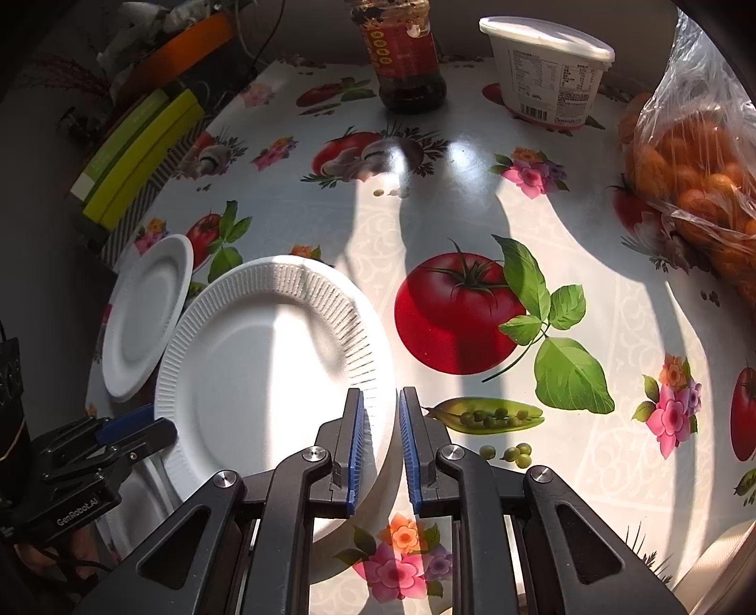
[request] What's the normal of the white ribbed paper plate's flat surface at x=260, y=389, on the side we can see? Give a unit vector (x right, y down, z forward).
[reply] [-0.24, -0.39, -0.89]
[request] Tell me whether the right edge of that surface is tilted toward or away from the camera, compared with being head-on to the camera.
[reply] toward the camera
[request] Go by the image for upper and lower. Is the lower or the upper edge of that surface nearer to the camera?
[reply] the lower edge
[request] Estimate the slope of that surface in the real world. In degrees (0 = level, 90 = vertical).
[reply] 1°
